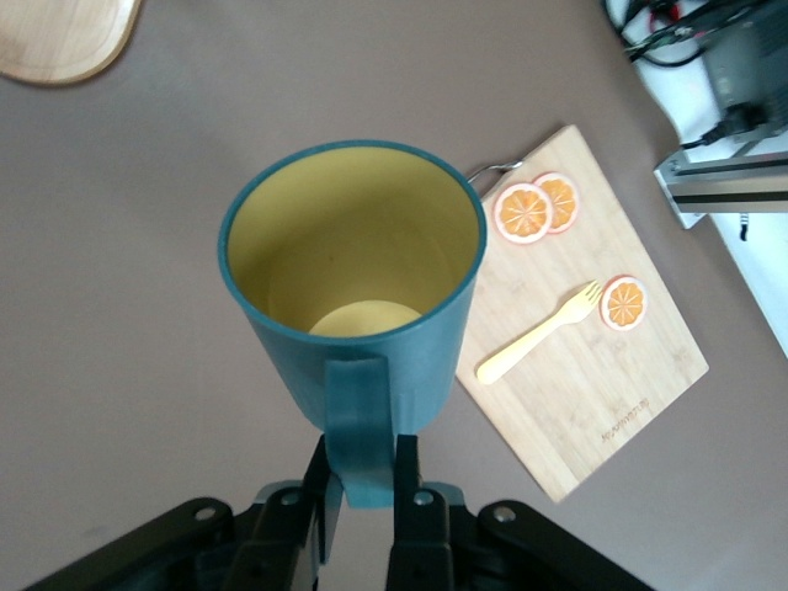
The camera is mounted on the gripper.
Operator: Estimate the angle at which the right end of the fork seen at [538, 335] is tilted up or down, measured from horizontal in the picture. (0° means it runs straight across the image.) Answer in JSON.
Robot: {"direction": "up", "degrees": 36}
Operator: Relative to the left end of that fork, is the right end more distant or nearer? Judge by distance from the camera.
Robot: More distant
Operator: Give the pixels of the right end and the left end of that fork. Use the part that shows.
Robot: [603, 289] and [477, 378]
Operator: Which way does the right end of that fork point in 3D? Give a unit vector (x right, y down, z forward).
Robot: [0.82, -0.56, 0.08]
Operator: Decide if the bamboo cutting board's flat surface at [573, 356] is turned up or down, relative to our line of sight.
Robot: Down
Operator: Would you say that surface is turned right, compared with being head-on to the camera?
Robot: Yes
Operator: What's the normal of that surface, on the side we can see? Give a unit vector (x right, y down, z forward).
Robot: [0.23, 0.17, -0.96]
